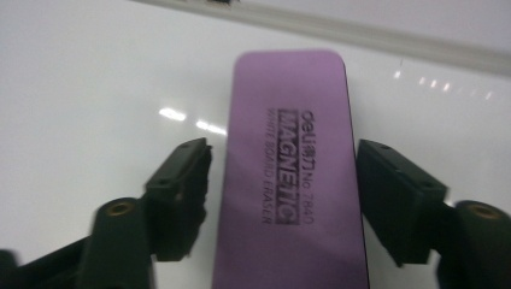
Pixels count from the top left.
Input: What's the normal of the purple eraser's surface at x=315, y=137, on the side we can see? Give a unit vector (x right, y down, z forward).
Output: [-0.14, -0.37, -0.92]
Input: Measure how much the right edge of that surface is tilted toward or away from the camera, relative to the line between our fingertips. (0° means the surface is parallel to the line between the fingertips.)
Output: 8 degrees toward
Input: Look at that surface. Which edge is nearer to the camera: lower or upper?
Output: lower
